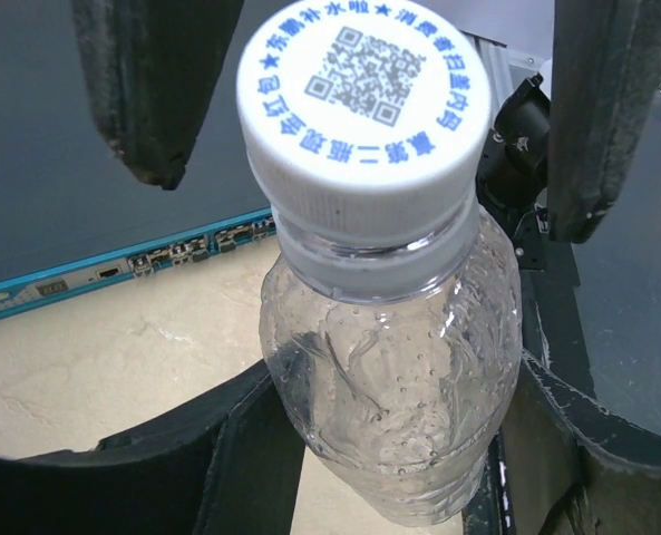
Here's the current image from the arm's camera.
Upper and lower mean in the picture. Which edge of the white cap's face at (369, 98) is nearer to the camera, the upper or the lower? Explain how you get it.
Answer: Normal (right, down, forward): x=-0.07, y=-0.36, z=-0.93
Result: lower
